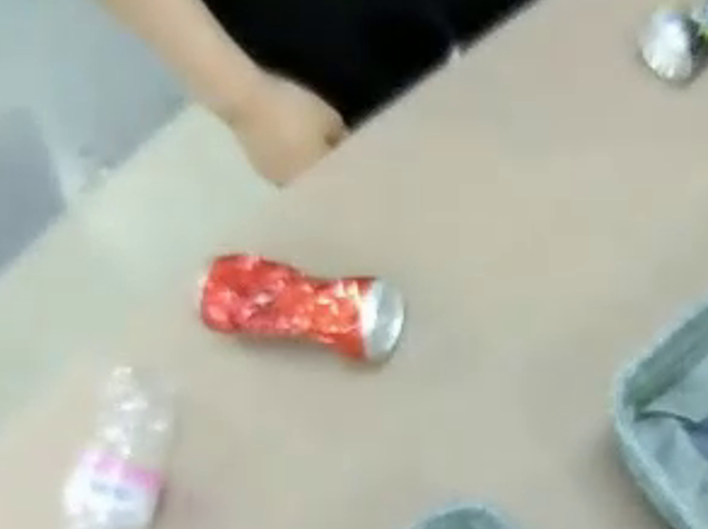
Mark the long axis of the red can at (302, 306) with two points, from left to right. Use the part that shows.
(201, 288) and (402, 326)
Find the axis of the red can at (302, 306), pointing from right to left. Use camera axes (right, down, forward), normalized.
(-0.89, -0.15, 0.43)
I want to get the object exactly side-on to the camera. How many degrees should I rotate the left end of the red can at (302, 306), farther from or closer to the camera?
Turn it closer to the camera by 29°.
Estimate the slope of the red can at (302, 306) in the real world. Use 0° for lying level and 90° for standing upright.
1°.
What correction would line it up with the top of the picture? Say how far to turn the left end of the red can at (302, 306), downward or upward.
Turn it downward by 11°.
